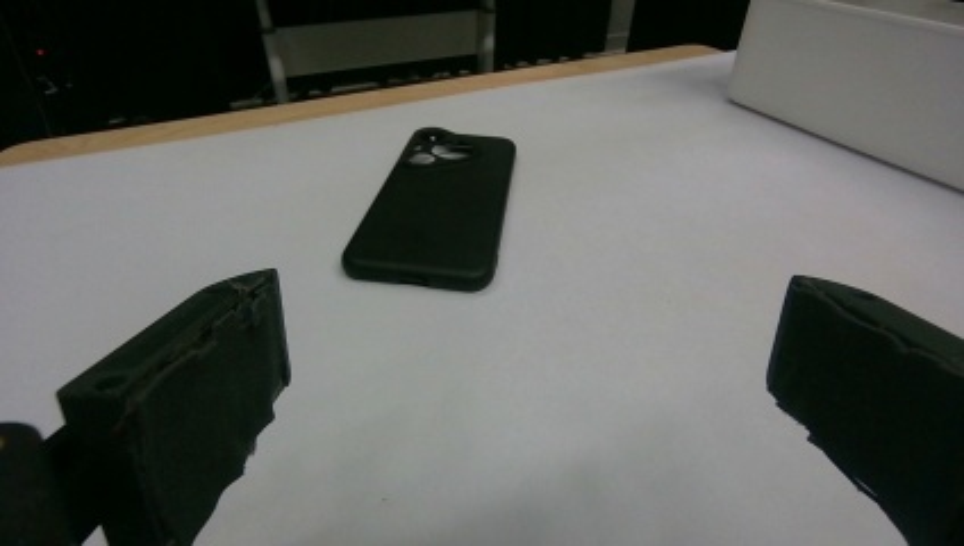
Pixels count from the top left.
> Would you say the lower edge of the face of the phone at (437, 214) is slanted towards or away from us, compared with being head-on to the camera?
Towards us.
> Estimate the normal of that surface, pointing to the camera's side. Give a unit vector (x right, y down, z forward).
x=0.04, y=-0.77, z=-0.64
